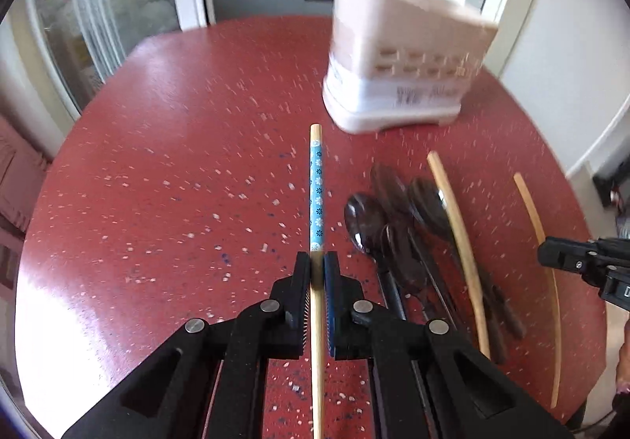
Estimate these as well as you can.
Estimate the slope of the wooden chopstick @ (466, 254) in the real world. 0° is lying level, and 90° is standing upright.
5 degrees
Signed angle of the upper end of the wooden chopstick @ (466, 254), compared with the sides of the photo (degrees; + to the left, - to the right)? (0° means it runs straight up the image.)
15
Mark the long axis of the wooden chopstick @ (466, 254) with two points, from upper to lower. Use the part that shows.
(430, 152) and (485, 359)
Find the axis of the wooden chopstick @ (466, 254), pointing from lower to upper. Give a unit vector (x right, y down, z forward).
(-0.14, -0.93, 0.34)
